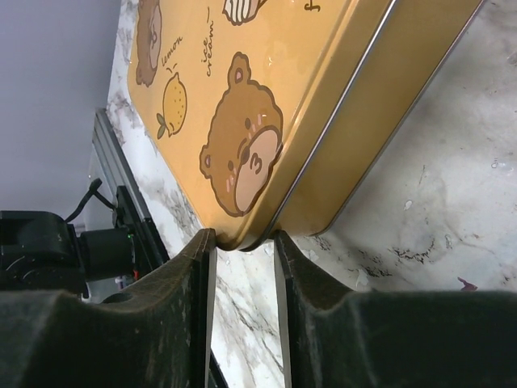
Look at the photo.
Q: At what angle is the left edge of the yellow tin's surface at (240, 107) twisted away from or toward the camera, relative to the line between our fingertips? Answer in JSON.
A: {"direction": "away", "degrees": 50}
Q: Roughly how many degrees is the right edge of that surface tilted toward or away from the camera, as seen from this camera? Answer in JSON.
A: {"direction": "toward", "degrees": 55}
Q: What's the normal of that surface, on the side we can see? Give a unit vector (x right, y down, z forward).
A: [-0.78, 0.04, -0.63]
